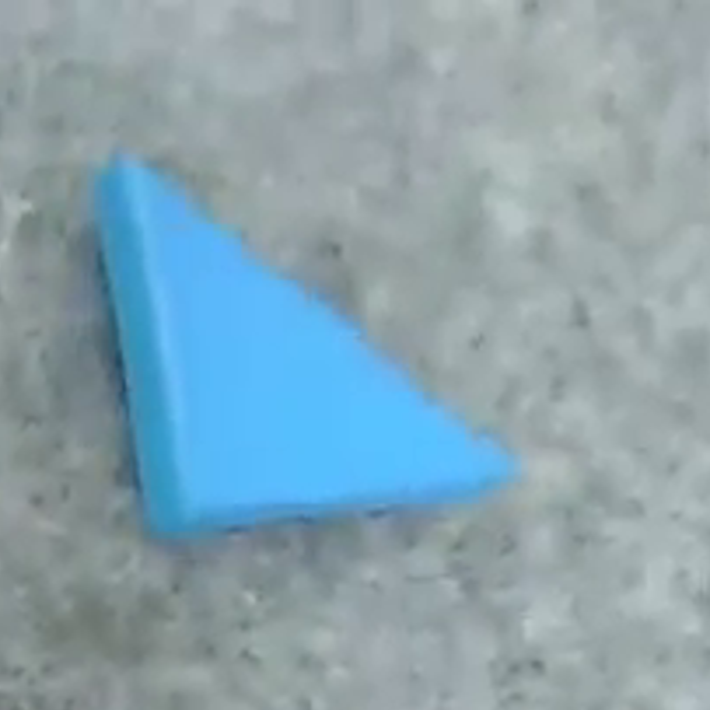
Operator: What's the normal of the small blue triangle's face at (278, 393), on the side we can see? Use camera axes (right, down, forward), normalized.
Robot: x=0.49, y=-0.31, z=-0.82
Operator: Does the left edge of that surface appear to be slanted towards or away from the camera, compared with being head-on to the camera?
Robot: Towards
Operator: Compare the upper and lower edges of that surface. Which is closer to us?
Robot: Lower
